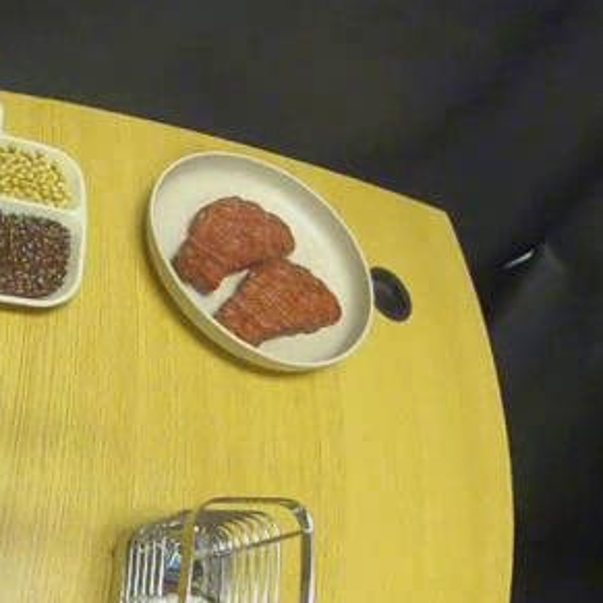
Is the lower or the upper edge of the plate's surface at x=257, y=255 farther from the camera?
Upper

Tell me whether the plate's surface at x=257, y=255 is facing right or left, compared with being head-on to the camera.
Right

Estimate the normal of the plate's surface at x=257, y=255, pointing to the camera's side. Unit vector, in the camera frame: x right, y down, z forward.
x=0.51, y=-0.50, z=-0.70

